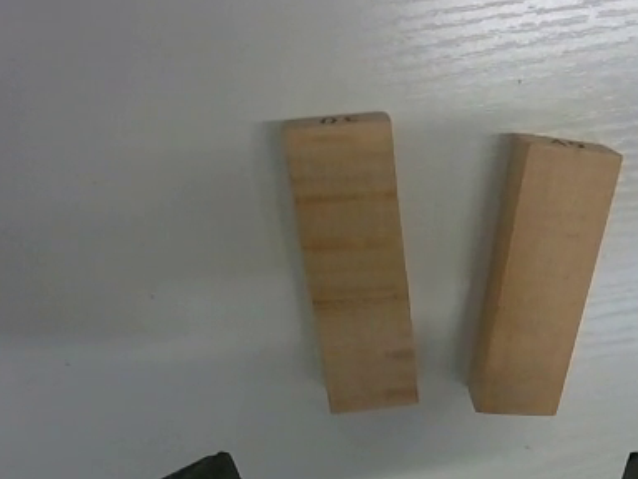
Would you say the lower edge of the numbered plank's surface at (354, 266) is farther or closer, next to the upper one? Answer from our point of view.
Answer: Farther.
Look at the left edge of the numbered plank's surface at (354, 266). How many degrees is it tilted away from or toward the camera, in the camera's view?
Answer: 0°.
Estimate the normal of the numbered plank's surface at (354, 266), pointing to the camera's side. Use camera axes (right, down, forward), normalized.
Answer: (-0.04, 0.32, -0.95)
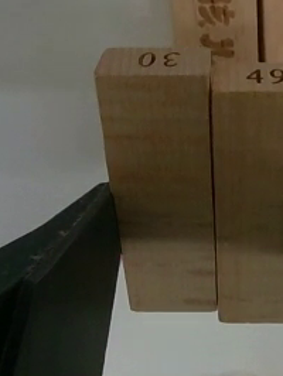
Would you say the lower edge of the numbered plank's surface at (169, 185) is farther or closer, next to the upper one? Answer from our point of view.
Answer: Farther.
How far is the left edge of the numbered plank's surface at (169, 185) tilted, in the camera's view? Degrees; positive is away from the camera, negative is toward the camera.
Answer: 8
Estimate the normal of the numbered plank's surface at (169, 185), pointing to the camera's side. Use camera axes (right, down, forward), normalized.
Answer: (-0.16, 0.60, -0.78)
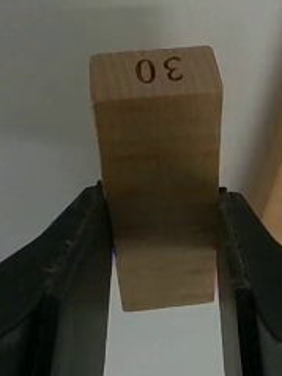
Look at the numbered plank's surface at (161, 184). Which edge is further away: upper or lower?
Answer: Lower.
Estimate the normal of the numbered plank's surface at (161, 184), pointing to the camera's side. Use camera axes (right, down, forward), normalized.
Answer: (-0.01, 0.73, -0.68)
